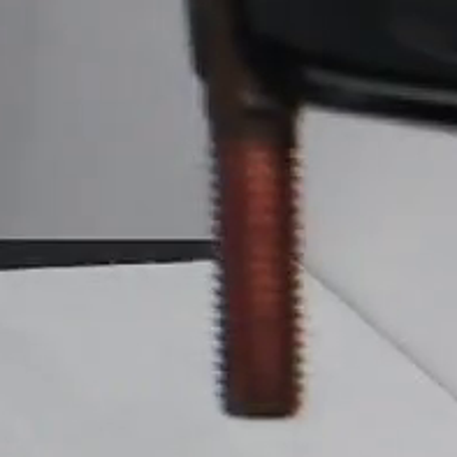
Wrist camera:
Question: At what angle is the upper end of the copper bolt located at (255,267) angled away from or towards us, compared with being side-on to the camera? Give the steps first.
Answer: Ends: upper (247,110); lower (263,418)
Axis, lower to upper (right, down, forward): x=-0.05, y=-1.00, z=0.05
Result: Away from us by 1 deg.

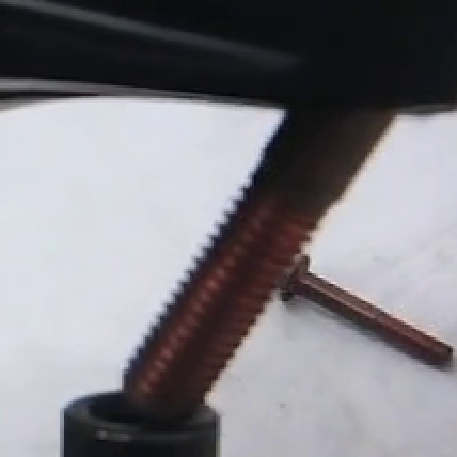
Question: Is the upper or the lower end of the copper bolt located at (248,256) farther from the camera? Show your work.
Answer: Ends: lower (147,418); upper (352,89)
Axis, upper to lower (right, down, forward): x=-0.51, y=0.84, z=0.19
Result: The lower end.

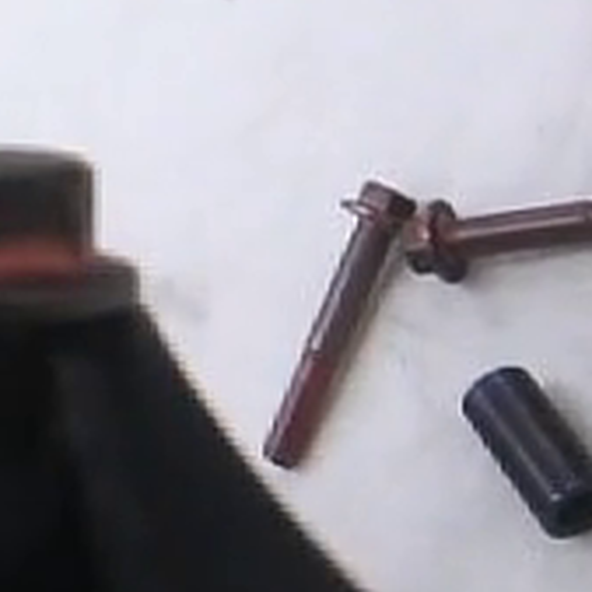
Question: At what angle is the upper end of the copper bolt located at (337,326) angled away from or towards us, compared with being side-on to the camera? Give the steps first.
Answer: Ends: upper (393,188); lower (281,467)
Axis, lower to upper (right, down, forward): x=0.39, y=-0.92, z=-0.01
Result: Towards us by 1 deg.

